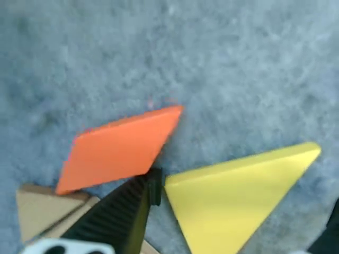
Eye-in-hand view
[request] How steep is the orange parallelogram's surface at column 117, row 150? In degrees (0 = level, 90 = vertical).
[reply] 1 degree.
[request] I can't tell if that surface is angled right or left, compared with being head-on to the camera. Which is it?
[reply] Left.
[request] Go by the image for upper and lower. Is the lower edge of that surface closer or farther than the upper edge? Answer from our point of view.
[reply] Farther.
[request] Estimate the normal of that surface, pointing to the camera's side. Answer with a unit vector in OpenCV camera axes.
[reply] x=-0.10, y=0.38, z=-0.92
